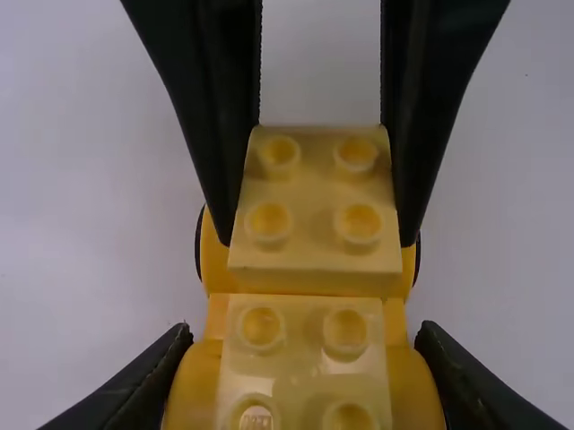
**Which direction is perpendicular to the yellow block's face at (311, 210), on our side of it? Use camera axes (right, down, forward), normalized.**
x=-0.08, y=-0.40, z=-0.91

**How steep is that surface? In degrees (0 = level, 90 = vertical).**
7°

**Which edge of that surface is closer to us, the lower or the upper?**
lower

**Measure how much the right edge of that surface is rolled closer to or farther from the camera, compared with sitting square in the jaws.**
closer by 3°

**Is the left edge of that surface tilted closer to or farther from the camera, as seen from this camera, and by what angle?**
farther by 1°

